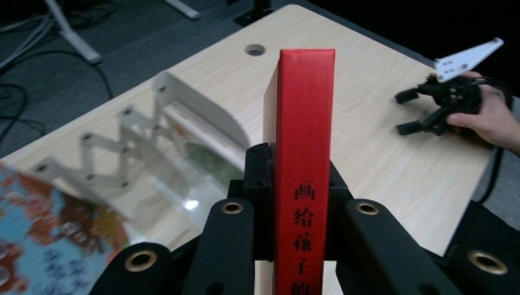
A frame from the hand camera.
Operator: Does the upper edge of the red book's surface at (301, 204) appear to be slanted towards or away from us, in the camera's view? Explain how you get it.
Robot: Normal (right, down, forward): (0.02, 0.15, -0.99)
Result: Towards.
